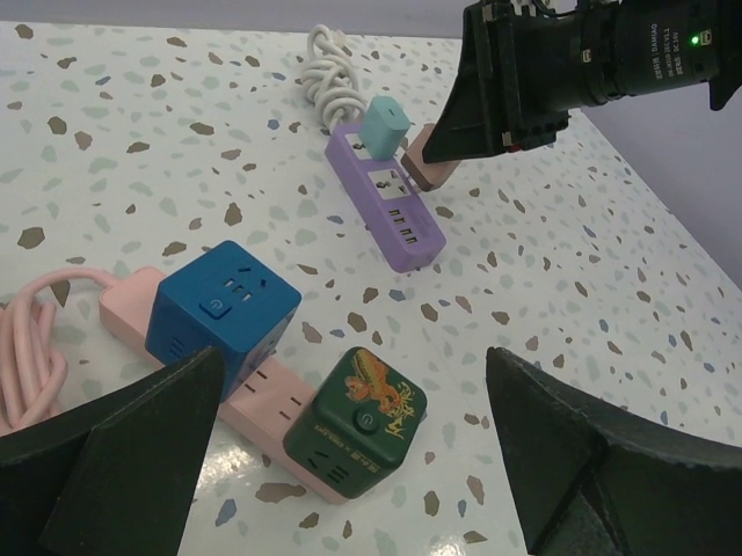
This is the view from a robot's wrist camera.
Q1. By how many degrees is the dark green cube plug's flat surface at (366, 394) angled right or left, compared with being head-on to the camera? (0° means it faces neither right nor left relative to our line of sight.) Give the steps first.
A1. Normal (right, down, forward): x=0.42, y=-0.61, z=-0.67
Result: Right by 27°.

